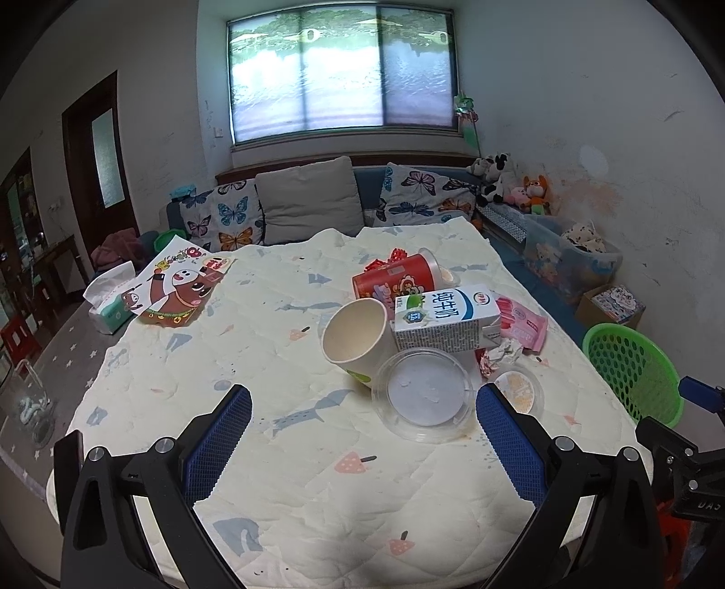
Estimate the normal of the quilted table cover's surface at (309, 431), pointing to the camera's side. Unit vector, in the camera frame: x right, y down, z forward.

[-0.05, -0.84, -0.54]

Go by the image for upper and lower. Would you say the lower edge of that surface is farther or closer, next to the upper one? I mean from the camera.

closer

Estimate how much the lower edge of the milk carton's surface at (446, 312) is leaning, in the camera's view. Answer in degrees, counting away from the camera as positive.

-54

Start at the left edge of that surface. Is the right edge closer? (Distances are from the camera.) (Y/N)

Y

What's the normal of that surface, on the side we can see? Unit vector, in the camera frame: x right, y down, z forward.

[-0.26, -0.84, -0.48]

